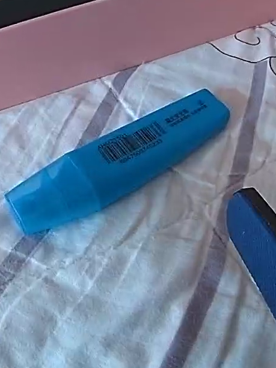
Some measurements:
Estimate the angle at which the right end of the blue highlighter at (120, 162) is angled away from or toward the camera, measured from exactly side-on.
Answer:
away by 24 degrees
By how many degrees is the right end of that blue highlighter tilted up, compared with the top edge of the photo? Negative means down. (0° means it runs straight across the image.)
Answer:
31
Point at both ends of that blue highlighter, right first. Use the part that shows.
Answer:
(221, 98) and (15, 219)
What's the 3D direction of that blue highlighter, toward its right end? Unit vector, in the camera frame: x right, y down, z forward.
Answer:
(0.78, -0.50, 0.37)
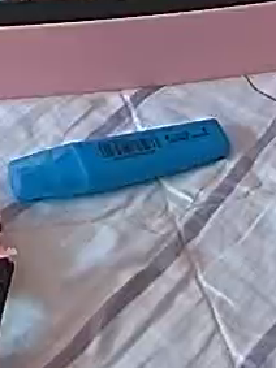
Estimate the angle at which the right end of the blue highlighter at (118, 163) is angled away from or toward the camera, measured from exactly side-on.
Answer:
away by 21 degrees
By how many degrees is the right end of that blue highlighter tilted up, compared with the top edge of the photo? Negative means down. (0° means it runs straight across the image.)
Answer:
13
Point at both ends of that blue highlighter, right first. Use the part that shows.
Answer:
(228, 135) and (6, 186)
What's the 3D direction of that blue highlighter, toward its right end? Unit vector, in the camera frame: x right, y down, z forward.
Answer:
(0.90, -0.21, 0.37)
